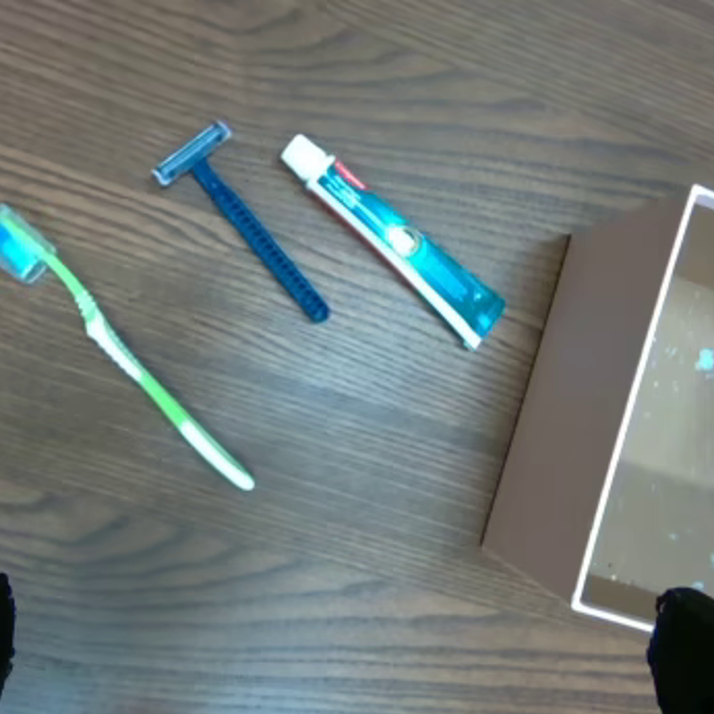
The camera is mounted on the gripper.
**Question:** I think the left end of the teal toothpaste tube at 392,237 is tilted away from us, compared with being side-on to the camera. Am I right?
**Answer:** no

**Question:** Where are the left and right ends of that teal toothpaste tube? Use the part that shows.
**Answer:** 290,143 and 492,330

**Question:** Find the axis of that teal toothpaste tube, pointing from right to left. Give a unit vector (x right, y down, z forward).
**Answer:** [-0.74, -0.64, -0.21]

